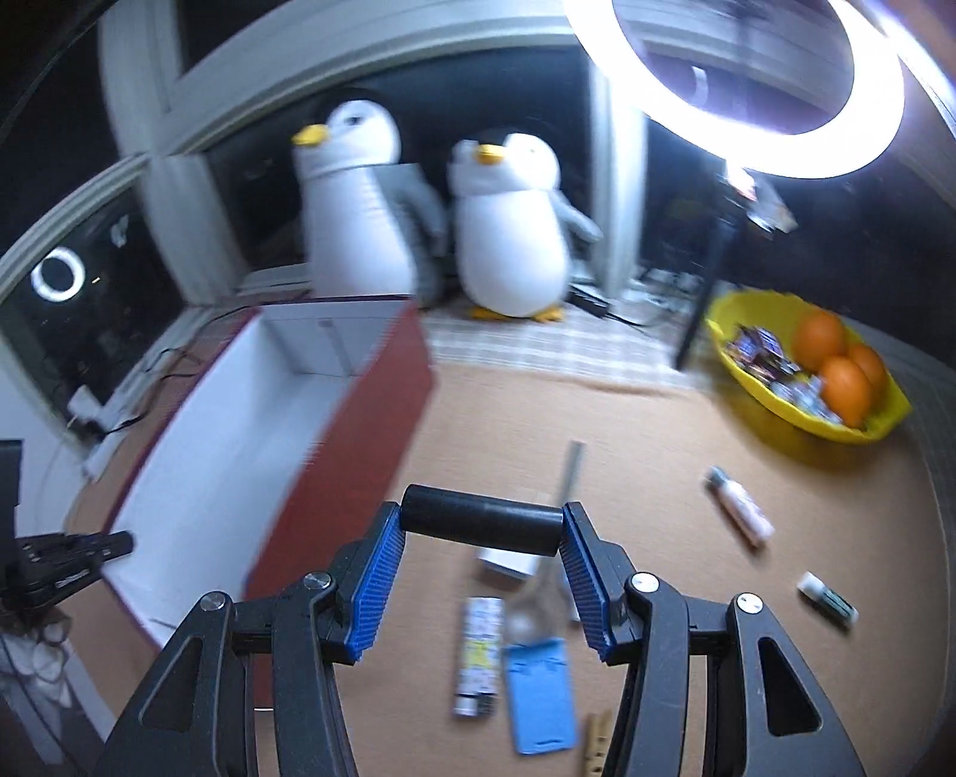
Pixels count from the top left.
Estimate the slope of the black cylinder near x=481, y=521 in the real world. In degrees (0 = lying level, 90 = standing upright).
7 deg.
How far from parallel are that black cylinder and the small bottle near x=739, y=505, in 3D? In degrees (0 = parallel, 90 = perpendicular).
58 deg.
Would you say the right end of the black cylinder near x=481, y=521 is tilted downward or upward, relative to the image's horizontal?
Down.
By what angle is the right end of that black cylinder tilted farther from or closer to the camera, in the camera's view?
Closer by 4 deg.
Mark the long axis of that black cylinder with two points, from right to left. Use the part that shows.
x=561, y=534 and x=401, y=504
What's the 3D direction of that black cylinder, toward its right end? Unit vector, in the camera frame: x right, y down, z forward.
[0.98, 0.15, -0.14]
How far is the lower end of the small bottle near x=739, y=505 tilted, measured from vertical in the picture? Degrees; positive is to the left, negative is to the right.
-39
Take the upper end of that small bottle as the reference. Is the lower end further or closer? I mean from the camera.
Closer.
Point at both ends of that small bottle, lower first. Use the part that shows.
x=767, y=541 and x=709, y=469
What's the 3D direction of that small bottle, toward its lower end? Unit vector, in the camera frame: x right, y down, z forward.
[0.35, 0.58, -0.74]
